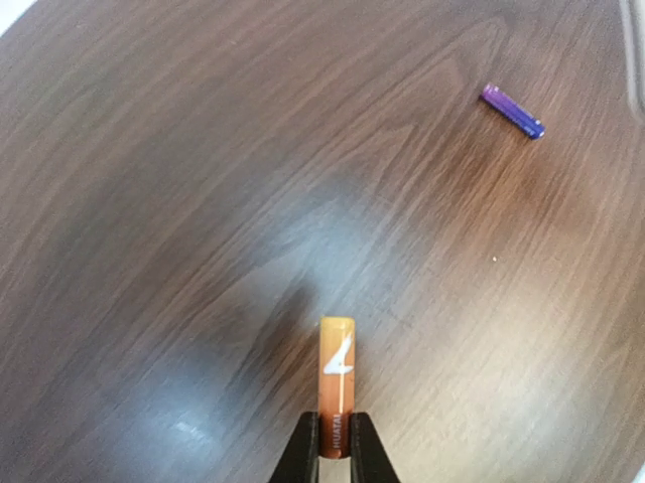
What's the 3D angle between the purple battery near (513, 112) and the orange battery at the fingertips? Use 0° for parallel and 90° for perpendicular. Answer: 53 degrees
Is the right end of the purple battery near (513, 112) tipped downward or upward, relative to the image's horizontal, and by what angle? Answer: Down by 39 degrees
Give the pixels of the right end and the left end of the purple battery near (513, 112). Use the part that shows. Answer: (542, 136) and (483, 89)
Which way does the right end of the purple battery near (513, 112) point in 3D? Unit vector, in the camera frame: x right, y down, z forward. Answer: [0.77, 0.62, -0.16]
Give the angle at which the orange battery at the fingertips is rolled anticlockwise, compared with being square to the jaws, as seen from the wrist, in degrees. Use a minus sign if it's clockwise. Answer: -2
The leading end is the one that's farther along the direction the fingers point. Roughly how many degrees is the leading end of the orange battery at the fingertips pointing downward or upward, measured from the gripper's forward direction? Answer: Up by 55 degrees
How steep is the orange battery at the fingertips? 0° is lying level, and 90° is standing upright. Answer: 0 degrees
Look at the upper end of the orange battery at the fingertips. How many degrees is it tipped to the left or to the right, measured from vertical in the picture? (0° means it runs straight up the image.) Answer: Right by 2 degrees
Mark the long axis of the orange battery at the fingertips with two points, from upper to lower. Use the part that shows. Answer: (339, 317) and (333, 458)
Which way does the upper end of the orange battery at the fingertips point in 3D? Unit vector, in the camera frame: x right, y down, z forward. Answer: [0.05, -0.97, 0.22]
